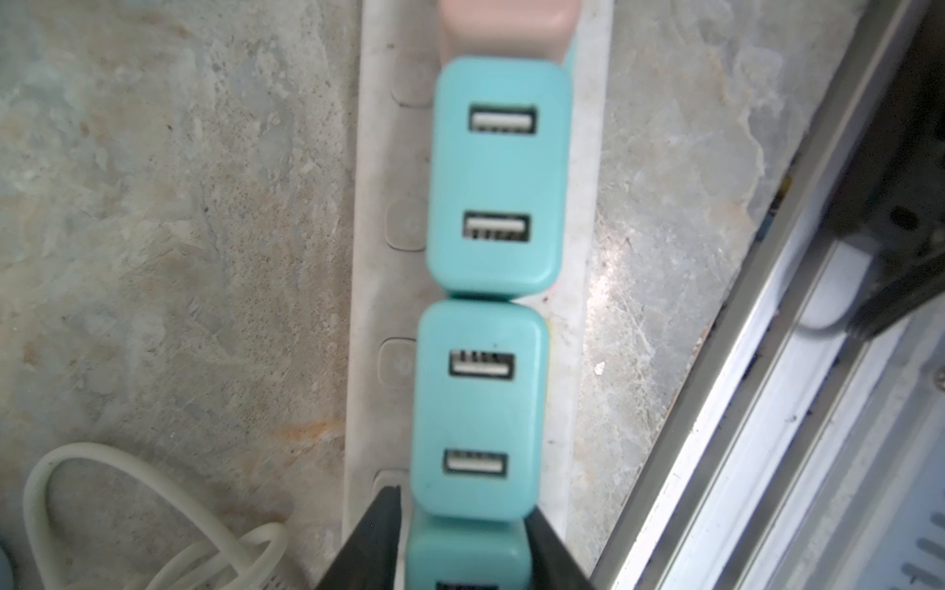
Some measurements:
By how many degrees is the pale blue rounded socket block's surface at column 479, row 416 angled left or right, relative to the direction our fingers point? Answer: Left by 3°.
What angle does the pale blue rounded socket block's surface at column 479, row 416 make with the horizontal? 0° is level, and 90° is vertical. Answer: 2°.
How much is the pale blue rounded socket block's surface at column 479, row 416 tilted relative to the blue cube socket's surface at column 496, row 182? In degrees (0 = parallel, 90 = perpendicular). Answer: 1°.
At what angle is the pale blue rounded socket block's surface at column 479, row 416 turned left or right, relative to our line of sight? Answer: Right by 2°.
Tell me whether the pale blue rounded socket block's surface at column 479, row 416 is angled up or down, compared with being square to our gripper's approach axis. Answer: Up.
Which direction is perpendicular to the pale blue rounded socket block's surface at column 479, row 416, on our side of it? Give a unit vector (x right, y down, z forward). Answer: (0.01, -0.01, -1.00)
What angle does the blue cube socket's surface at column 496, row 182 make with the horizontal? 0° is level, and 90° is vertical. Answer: 1°.
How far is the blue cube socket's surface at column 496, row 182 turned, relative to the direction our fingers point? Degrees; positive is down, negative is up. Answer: -24
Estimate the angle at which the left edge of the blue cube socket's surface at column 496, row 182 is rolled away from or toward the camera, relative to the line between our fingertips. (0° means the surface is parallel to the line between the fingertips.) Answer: Away by 2°.
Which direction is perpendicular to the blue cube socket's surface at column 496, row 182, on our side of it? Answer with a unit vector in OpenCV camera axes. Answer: (0.03, 0.00, -1.00)
